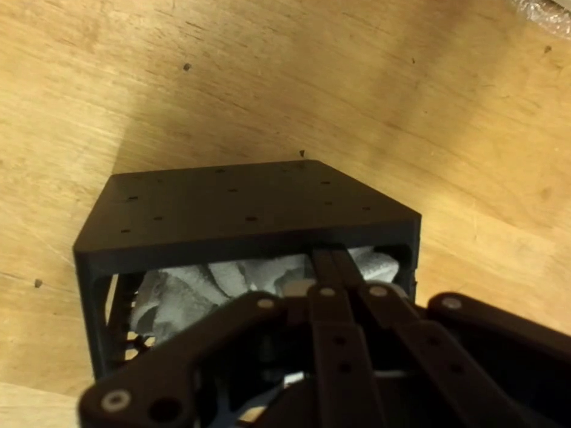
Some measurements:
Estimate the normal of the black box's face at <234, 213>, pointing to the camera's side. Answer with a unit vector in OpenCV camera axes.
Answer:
[-0.01, -0.95, -0.30]
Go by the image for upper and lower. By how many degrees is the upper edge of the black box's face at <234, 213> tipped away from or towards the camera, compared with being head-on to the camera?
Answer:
Away by 73°
